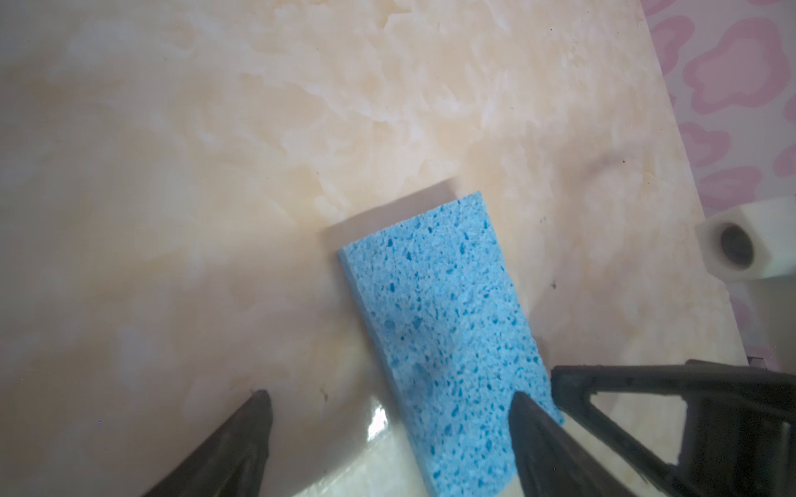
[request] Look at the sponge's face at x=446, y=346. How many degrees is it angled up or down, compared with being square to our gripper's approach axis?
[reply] up by 34°
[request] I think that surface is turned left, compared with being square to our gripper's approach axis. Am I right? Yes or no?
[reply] no
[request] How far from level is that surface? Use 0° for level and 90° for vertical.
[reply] 2°
